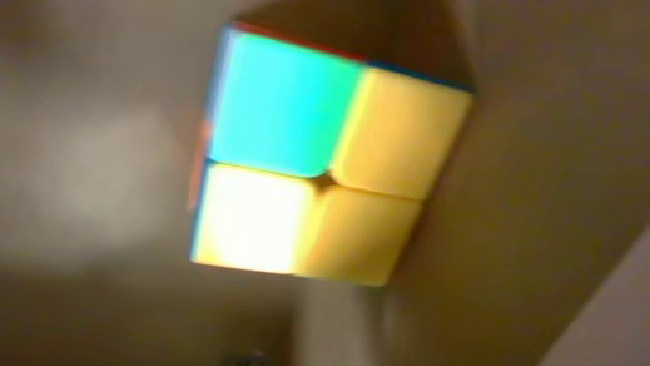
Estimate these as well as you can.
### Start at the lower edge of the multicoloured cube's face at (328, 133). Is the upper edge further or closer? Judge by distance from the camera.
closer

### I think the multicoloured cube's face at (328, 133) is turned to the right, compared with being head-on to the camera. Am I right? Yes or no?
yes

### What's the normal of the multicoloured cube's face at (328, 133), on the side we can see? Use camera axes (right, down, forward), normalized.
[0.32, 0.47, -0.82]

